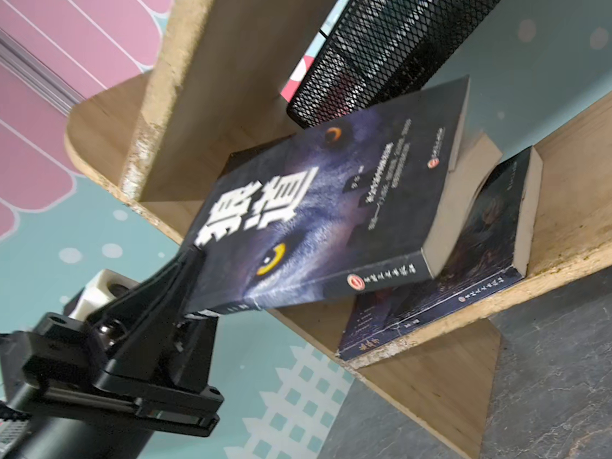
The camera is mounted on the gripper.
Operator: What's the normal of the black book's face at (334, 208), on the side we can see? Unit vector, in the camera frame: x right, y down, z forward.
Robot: (-0.60, -0.65, -0.46)
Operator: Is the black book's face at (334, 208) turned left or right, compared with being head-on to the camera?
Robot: Left
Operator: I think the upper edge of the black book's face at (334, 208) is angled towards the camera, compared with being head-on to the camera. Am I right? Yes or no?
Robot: No
